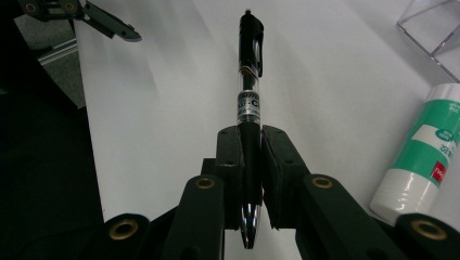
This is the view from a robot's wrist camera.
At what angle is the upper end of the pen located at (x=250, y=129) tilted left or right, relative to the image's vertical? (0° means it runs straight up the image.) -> 0°
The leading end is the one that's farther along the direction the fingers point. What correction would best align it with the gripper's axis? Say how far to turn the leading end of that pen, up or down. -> turn it 43° down
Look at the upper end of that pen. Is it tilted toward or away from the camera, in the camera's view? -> away
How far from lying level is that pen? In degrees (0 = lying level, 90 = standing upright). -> 6°
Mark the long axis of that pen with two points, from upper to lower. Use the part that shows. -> (x=249, y=10) and (x=251, y=248)
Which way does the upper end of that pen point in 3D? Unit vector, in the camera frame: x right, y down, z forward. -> [0.04, -0.87, 0.49]
